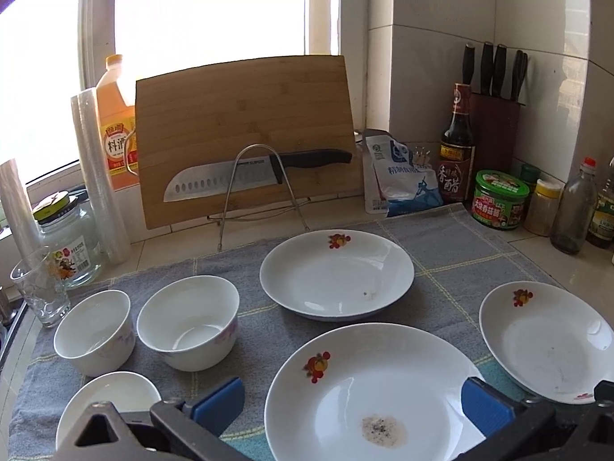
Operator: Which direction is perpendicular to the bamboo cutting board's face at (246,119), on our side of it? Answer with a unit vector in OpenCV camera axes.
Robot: x=0.22, y=0.04, z=-0.97
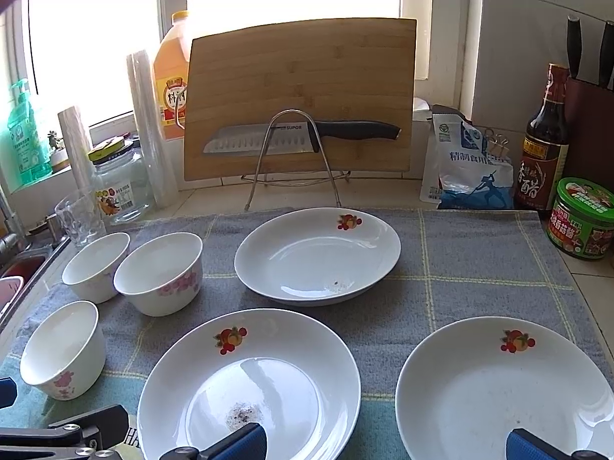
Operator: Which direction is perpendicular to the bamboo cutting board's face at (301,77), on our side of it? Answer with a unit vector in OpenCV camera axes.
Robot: x=-0.20, y=0.12, z=-0.97
